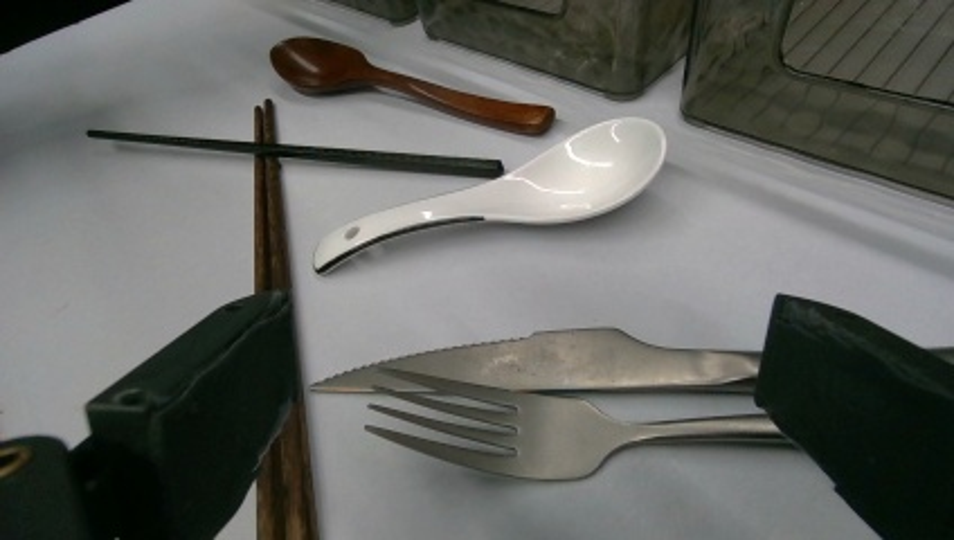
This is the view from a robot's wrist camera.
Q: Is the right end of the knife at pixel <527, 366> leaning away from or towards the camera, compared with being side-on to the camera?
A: Towards
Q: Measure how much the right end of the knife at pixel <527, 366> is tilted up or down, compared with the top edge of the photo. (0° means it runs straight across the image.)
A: Up by 1°
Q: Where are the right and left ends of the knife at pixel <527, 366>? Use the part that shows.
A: <760, 360> and <312, 371>
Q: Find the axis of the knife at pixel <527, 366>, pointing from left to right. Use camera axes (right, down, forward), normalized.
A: x=0.98, y=-0.07, z=-0.21
